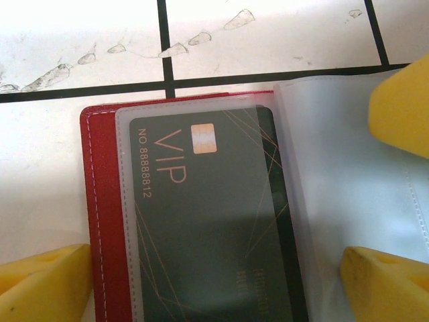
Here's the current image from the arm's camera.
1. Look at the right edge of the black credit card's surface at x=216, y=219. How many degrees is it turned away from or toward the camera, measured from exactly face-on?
5° away
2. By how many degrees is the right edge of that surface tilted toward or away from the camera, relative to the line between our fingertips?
4° away
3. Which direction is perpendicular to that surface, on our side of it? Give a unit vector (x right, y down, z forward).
[0.07, -0.20, -0.98]
